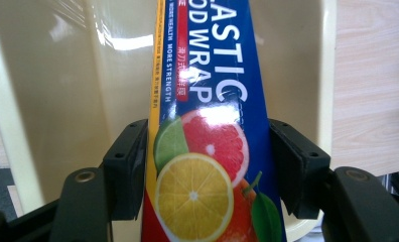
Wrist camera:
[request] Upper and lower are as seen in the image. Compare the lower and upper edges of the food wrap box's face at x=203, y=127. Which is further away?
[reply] The upper edge
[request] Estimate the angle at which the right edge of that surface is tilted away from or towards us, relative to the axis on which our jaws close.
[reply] Away from us by 2°
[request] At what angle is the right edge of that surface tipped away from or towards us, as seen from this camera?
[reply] Away from us by 7°
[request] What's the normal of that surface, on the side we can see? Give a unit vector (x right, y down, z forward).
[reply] x=0.10, y=-0.32, z=-0.94
